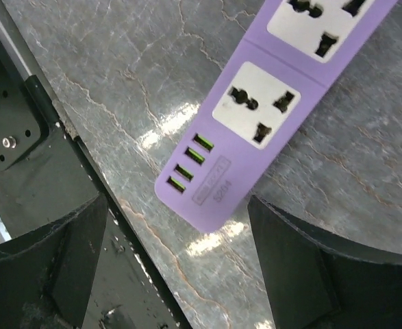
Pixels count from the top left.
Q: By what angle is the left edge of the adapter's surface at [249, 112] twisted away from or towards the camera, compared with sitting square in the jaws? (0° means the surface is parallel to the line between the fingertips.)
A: 22° away from the camera.
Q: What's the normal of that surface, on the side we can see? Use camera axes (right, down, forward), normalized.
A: (-0.31, 0.17, -0.94)
